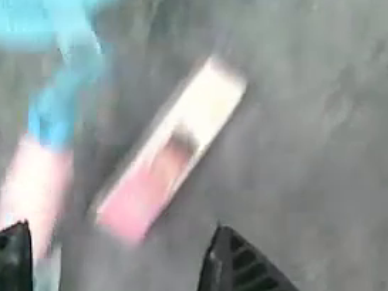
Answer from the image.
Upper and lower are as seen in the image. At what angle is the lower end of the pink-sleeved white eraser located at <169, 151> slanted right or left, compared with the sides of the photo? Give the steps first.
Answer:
Ends: lower <108, 232>; upper <230, 69>
Result: Left by 37°.
